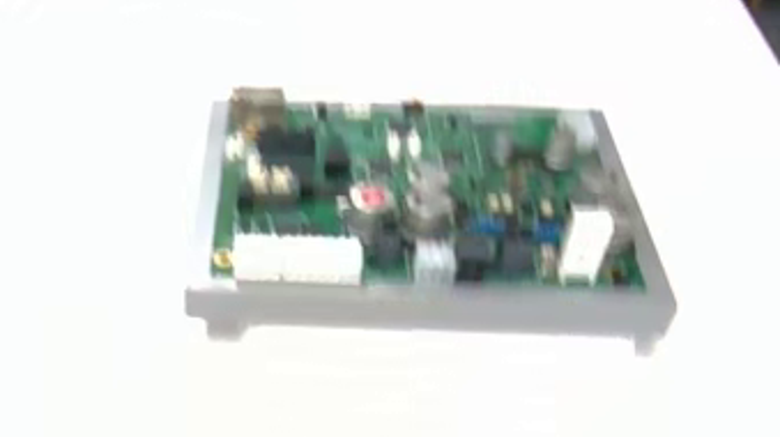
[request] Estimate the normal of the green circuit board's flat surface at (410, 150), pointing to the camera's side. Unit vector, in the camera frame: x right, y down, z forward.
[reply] (0.11, -0.84, -0.53)
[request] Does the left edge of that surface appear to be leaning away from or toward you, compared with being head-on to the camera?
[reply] Toward me
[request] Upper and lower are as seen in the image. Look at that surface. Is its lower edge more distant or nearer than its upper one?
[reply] Nearer
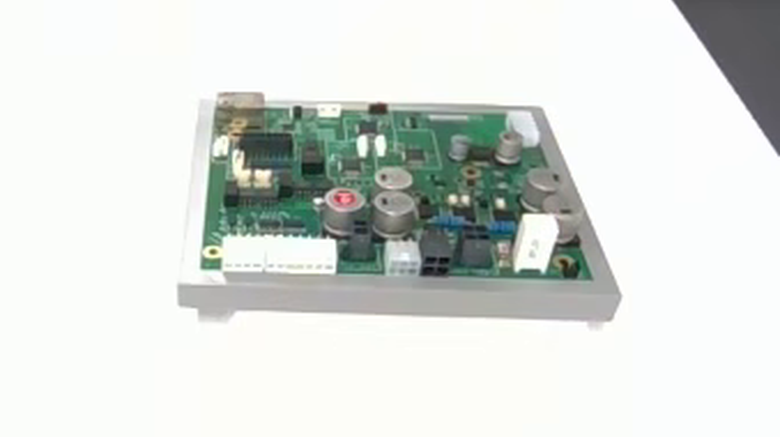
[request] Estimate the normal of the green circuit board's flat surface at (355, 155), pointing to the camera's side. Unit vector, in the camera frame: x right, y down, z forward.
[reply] (0.10, -0.82, -0.57)
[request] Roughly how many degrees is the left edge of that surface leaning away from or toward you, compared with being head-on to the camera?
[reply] Toward me by 8 degrees
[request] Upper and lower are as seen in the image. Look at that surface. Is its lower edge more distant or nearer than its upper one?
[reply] Nearer
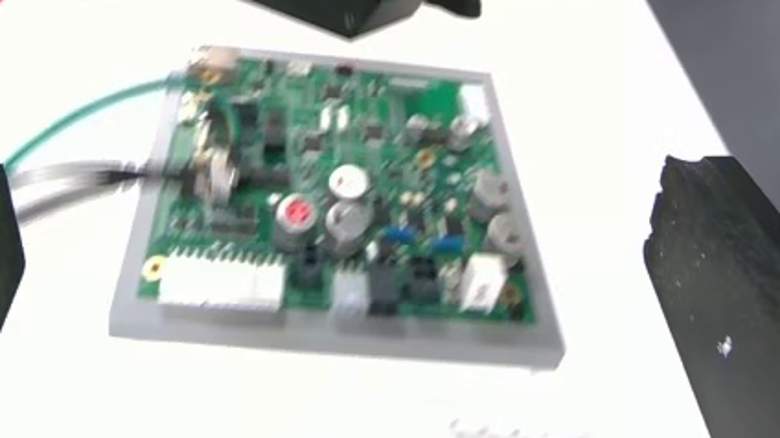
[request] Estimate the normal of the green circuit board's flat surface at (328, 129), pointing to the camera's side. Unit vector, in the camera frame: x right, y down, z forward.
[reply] (0.20, -0.57, -0.79)
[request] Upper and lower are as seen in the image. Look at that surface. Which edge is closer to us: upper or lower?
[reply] The lower edge
